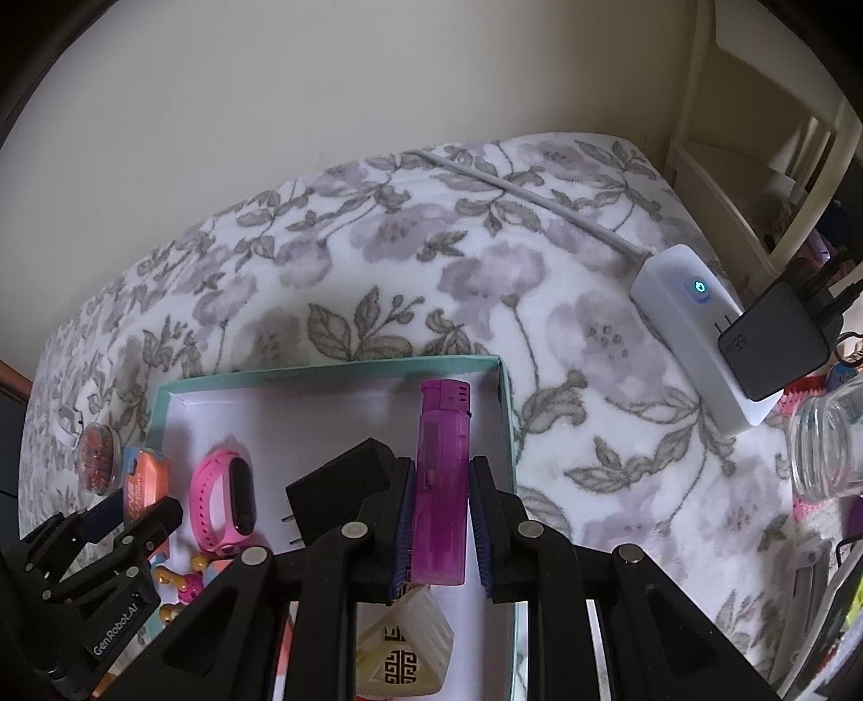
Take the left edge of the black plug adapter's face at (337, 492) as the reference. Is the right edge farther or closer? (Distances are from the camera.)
closer
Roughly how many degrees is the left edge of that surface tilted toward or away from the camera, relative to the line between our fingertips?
away from the camera by 14°
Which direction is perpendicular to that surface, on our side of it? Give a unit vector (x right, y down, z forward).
(-0.25, -0.42, -0.87)
